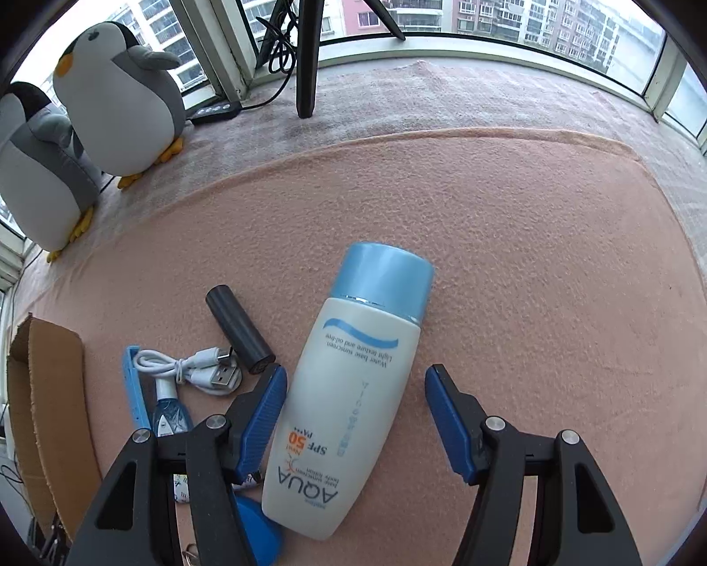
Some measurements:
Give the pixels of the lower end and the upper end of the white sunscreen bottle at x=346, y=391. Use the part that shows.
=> x=293, y=531 and x=394, y=247
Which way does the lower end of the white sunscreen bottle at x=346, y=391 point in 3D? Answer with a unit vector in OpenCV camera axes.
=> [-0.33, 0.91, -0.25]
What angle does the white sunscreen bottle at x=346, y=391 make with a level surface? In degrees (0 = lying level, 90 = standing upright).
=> 4°
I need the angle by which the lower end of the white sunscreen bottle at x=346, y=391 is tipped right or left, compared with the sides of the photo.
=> 20° left
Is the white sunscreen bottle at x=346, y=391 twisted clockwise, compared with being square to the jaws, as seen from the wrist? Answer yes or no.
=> Yes
